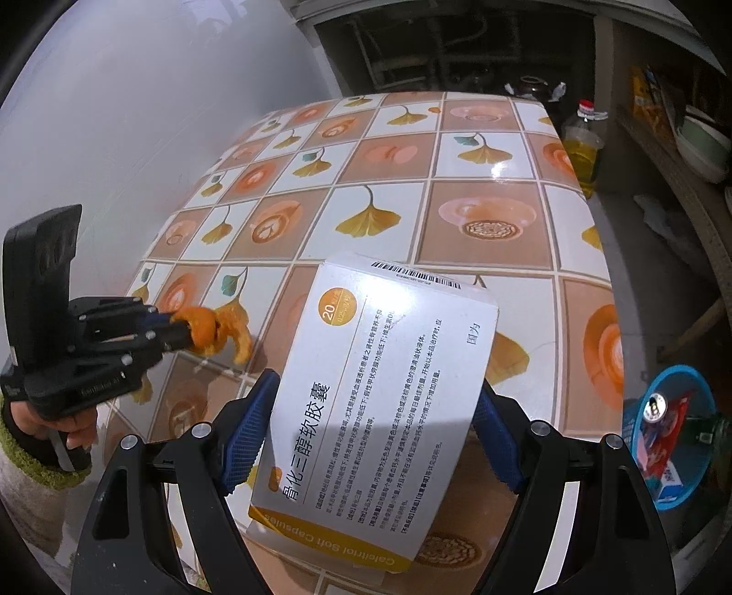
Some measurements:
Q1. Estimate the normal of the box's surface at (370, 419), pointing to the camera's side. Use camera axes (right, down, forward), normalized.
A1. x=-0.15, y=-0.28, z=-0.95

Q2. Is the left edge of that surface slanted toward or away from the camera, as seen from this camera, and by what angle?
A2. 8 deg away from the camera.

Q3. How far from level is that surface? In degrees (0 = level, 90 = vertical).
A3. 18 deg.

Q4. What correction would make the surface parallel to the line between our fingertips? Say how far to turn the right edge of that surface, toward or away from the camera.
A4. Turn it 7 deg away from the camera.

